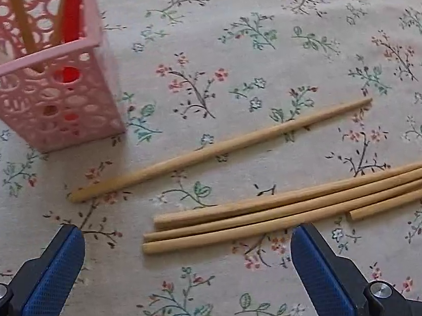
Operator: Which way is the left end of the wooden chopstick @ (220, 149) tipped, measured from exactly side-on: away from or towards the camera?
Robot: Towards
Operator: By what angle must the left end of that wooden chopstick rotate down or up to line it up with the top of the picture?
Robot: Turn it 18 deg up
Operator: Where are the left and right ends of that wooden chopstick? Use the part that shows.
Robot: (69, 198) and (371, 98)
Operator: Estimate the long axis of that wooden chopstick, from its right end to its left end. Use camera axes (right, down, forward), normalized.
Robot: x=-0.94, y=0.31, z=-0.17
